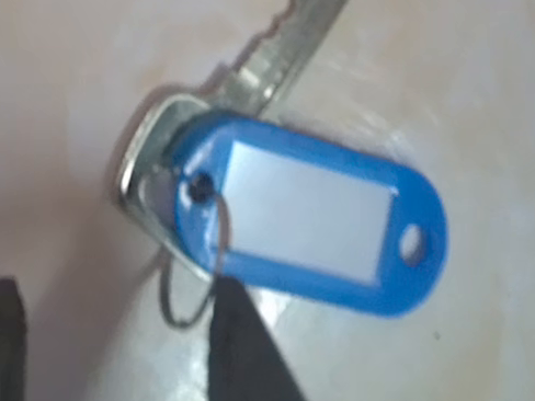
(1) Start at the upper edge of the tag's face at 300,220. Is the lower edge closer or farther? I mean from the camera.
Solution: Farther
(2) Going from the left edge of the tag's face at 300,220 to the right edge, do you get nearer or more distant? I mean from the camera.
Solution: More distant
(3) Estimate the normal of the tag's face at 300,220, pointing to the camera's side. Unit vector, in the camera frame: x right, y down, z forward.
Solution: x=0.45, y=0.27, z=-0.85
